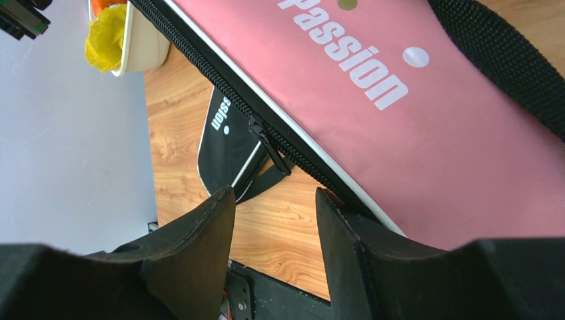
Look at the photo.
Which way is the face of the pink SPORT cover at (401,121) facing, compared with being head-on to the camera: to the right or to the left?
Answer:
right
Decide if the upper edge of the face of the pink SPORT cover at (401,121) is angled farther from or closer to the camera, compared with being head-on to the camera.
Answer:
farther
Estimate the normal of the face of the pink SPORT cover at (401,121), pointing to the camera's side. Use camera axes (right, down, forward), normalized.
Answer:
[0.16, -0.29, -0.94]
